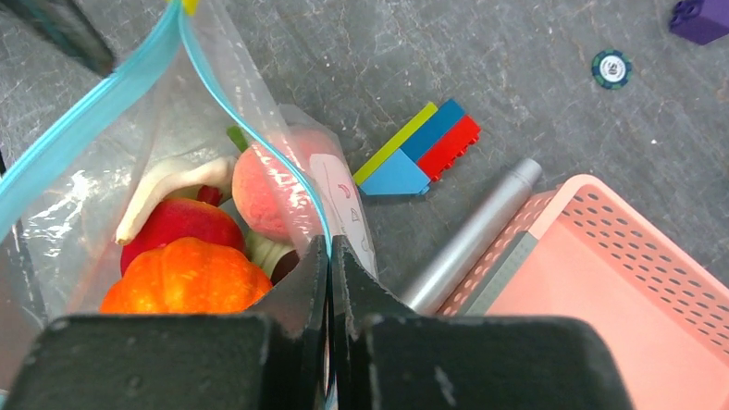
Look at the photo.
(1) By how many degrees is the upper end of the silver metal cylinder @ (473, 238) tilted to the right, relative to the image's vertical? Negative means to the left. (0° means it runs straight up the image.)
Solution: 38
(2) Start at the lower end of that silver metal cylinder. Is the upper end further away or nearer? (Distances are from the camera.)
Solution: Further away
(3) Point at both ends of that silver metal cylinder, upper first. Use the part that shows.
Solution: (534, 161) and (415, 312)
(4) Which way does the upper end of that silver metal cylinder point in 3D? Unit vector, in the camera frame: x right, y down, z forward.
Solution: [0.64, -0.73, 0.22]
